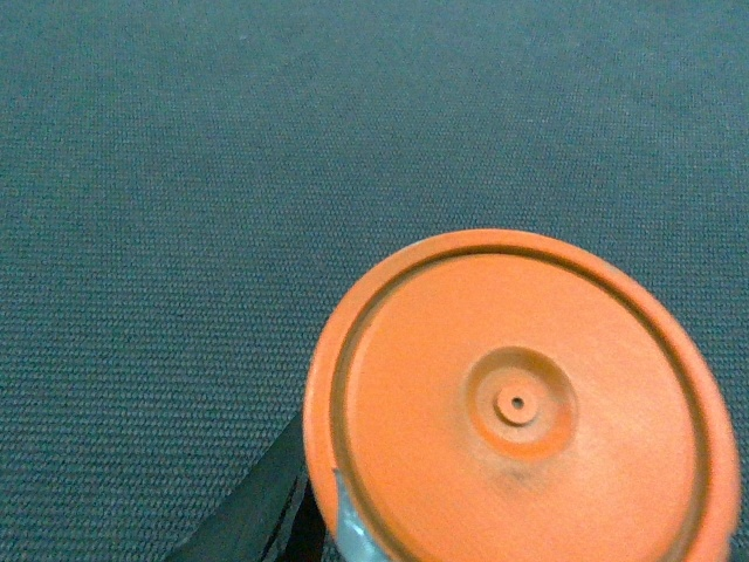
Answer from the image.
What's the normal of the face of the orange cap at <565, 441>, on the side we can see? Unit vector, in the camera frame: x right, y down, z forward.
x=-0.02, y=-0.32, z=-0.95
